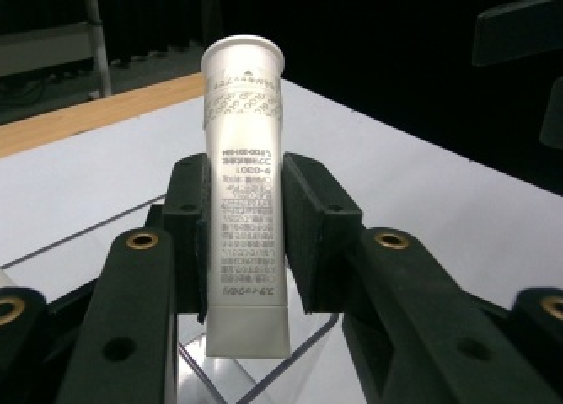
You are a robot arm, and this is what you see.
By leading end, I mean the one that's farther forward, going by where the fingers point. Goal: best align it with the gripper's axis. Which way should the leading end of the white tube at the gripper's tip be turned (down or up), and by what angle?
Turn it 64° down.

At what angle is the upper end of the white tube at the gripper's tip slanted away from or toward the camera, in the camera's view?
9° away.

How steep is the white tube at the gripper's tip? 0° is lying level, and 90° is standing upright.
43°.

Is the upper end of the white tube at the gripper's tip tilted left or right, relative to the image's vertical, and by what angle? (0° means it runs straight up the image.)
1° left.

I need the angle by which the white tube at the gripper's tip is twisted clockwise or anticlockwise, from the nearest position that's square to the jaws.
0°.

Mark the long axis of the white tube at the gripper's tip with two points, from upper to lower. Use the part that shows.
(x=244, y=35) and (x=246, y=357)

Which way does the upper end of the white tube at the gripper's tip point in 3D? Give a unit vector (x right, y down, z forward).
[-0.02, -0.99, 0.12]

